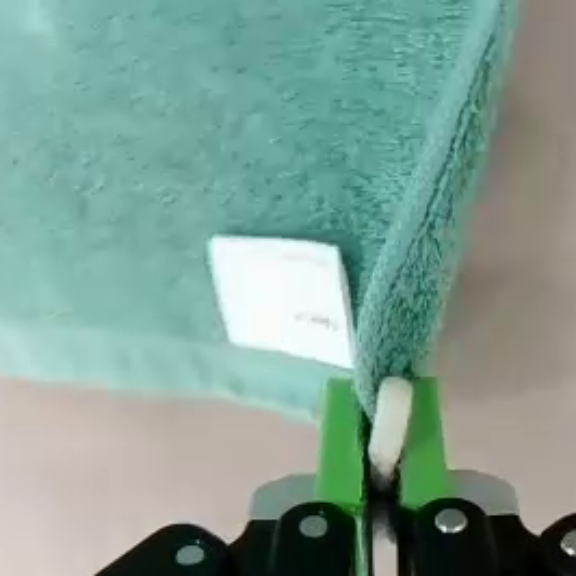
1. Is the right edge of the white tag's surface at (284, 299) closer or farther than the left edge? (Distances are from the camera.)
closer
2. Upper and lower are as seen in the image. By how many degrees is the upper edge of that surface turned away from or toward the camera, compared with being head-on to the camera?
toward by 31 deg
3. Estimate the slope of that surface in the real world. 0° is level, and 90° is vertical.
6 deg
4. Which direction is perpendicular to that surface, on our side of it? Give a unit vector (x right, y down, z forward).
(-0.33, 0.48, -0.81)
